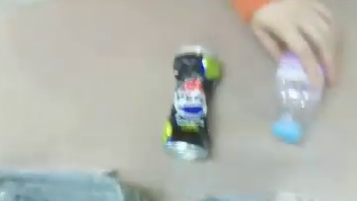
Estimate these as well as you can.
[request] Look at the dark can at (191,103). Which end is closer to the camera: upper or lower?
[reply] Lower
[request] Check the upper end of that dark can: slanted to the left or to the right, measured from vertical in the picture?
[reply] Right
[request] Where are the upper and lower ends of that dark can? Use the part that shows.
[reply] (201,47) and (182,158)
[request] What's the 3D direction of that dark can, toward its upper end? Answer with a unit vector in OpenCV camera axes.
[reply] [0.17, -0.92, 0.35]
